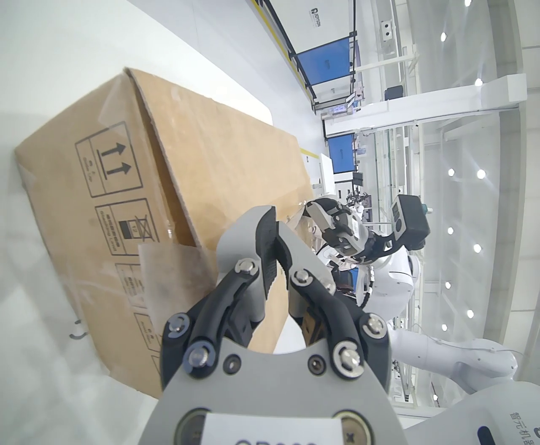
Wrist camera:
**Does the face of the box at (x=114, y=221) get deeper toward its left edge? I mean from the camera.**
Yes.

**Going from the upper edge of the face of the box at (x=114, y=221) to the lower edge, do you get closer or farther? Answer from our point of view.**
Farther.

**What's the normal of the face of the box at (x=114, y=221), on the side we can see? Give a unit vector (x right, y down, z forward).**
x=-0.36, y=0.23, z=-0.90

